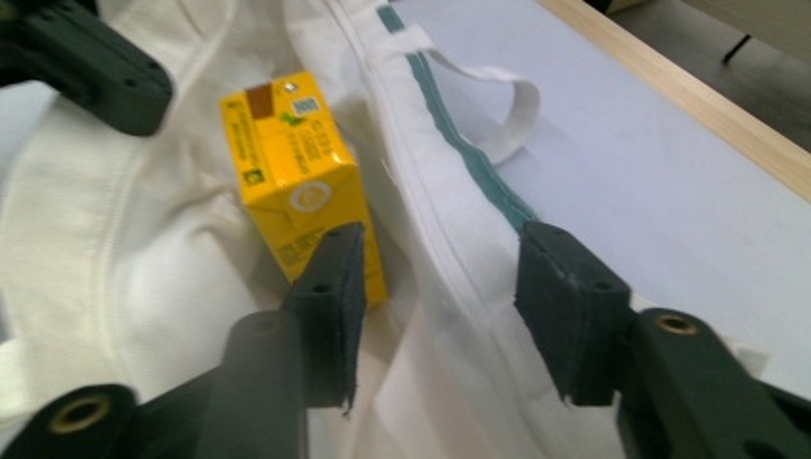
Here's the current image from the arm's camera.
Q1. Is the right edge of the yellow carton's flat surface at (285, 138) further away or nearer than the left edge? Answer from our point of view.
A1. Nearer.

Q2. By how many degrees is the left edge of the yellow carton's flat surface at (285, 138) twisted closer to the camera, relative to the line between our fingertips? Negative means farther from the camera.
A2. -6

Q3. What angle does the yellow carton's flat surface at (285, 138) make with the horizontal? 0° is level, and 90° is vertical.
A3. 5 degrees.

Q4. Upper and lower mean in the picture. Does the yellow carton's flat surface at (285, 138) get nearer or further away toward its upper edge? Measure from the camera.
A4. Further away.

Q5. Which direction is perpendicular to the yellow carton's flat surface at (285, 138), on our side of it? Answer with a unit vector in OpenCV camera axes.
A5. (-0.10, -0.57, -0.81)

